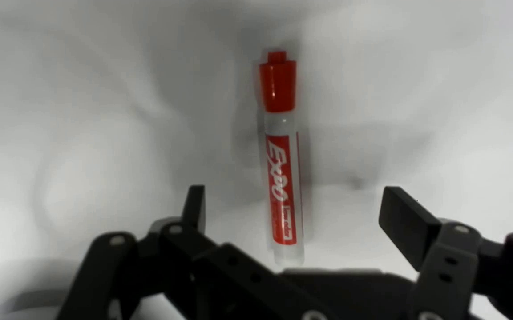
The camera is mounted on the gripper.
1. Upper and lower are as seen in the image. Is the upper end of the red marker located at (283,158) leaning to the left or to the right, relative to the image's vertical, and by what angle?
Left by 4 degrees.
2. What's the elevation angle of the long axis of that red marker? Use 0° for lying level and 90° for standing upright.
3 degrees.
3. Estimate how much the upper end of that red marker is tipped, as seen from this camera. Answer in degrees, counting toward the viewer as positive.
21
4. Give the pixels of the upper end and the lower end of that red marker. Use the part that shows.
(276,51) and (290,265)
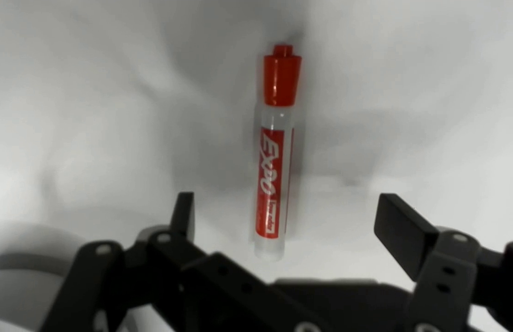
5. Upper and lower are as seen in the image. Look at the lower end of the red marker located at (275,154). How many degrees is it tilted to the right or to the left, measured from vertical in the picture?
Left by 5 degrees.
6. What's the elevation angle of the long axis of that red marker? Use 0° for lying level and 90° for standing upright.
6 degrees.
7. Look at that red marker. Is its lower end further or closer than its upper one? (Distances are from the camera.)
Further.
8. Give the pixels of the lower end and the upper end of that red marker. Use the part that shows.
(266,259) and (284,44)
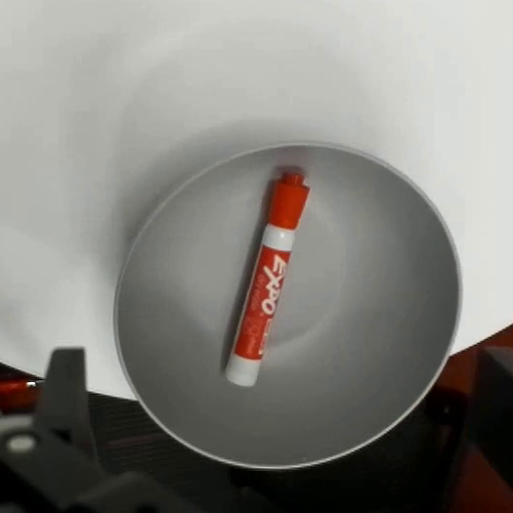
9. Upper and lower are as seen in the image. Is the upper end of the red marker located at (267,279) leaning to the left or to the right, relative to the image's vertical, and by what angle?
Right by 16 degrees.
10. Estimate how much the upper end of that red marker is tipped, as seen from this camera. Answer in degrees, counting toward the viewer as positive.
10
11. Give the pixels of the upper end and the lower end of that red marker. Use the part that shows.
(297,171) and (238,385)
